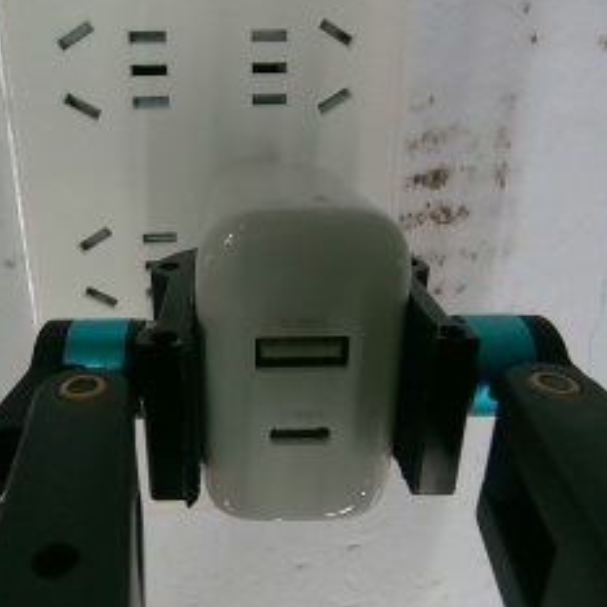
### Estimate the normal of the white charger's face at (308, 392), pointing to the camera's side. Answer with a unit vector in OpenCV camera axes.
x=0.17, y=0.31, z=-0.93

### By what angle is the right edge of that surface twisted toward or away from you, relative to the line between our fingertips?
away by 3°

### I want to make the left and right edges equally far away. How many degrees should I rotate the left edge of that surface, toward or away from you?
turn it away from me by 12°

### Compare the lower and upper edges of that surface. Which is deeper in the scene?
lower

